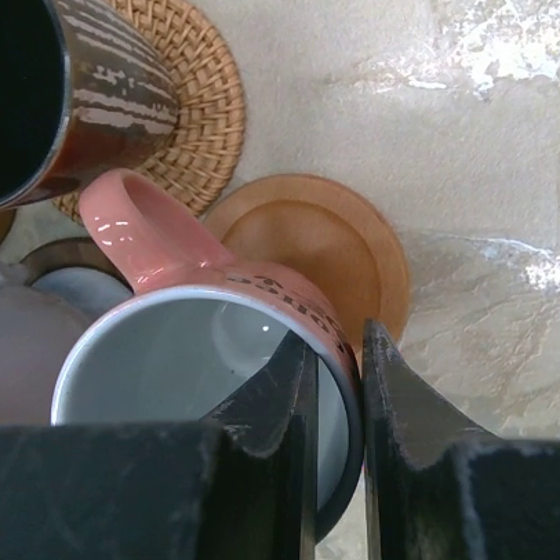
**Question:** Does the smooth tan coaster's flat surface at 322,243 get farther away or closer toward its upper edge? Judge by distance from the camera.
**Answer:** Closer

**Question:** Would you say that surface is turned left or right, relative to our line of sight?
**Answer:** Left

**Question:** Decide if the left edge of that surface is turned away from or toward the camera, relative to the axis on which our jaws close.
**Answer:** Away from the camera

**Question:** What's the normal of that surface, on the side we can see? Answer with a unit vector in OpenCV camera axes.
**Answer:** x=-0.28, y=0.23, z=-0.93

